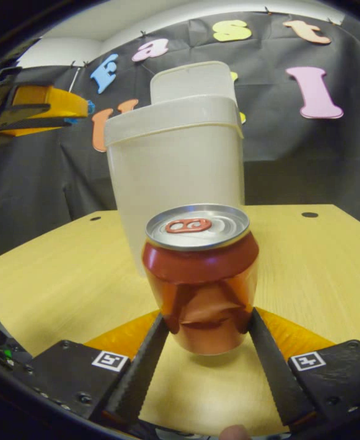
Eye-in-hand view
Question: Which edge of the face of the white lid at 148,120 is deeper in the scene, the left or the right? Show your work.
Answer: Normal (right, down, forward): (-0.32, 0.32, -0.89)
Result: left

